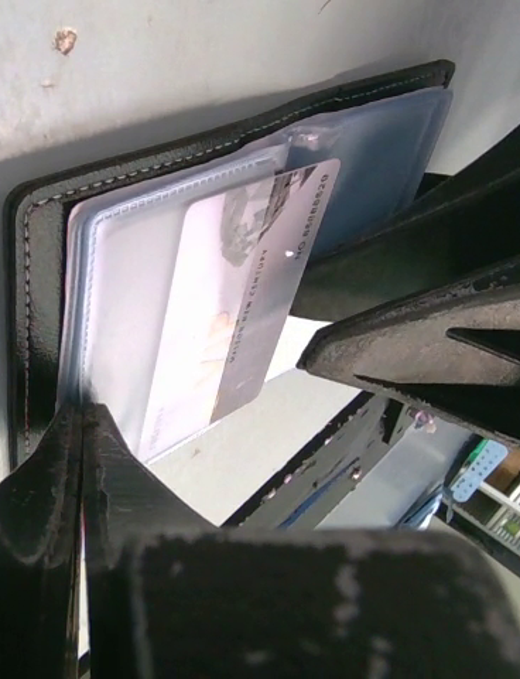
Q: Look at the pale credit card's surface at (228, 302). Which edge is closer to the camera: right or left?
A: The left edge
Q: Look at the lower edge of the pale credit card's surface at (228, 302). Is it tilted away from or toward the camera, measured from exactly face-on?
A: Away from the camera
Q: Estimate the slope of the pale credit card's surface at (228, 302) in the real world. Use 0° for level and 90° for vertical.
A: 1°
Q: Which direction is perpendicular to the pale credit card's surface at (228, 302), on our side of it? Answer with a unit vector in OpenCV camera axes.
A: x=0.75, y=0.52, z=-0.41
